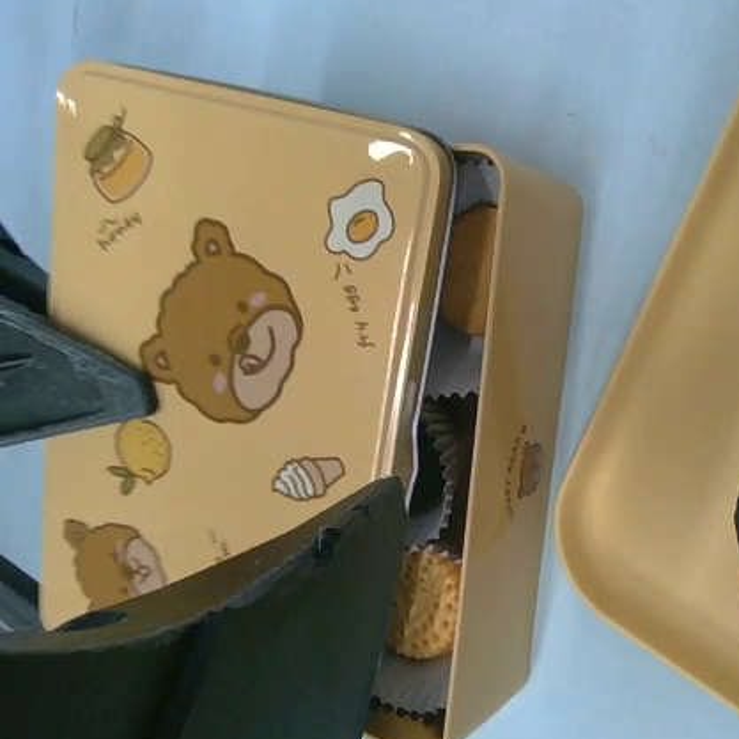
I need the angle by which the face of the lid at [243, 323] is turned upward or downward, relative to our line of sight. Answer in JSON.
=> {"direction": "down", "degrees": 4}
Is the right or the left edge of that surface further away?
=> left
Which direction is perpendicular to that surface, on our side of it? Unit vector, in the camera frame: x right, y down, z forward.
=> x=-0.58, y=0.10, z=-0.81
